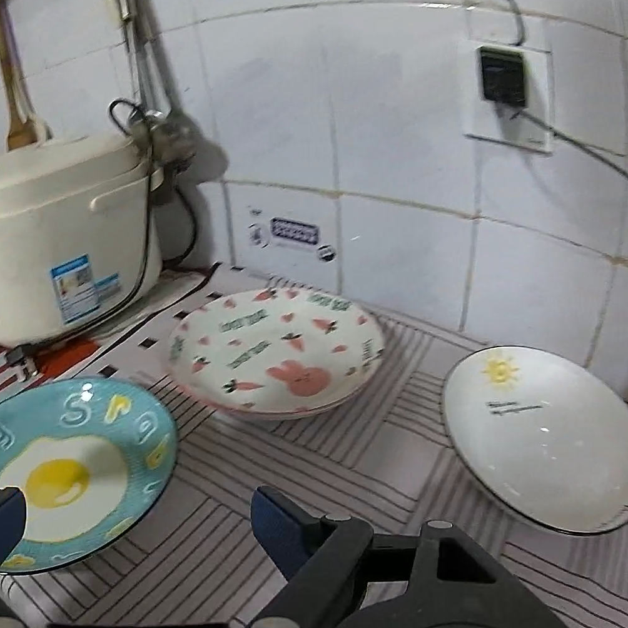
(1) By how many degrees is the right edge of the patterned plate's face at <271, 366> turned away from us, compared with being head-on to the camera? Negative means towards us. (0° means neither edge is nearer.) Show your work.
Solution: Normal (right, down, forward): x=-0.01, y=-0.86, z=-0.50
Result: -4
